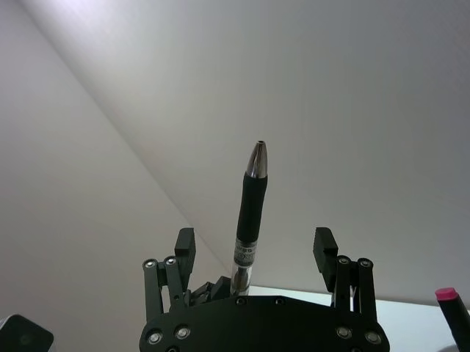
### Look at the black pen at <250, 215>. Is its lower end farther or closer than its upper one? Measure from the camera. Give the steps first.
Ends: lower <238, 295>; upper <261, 141>
Axis, upper to lower (right, down, forward): [-0.11, 0.91, 0.40]
Result: farther

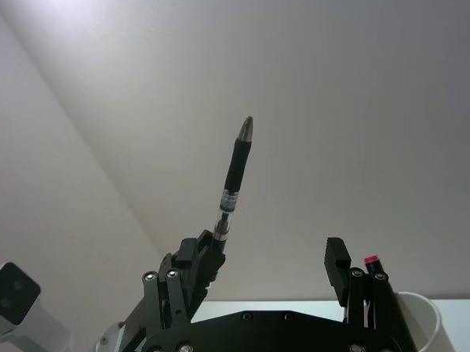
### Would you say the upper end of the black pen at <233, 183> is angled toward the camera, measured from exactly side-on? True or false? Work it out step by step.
Ends: upper <249, 116>; lower <216, 250>
Axis, lower to upper (right, down, forward): [0.22, -0.90, -0.37]
Result: true

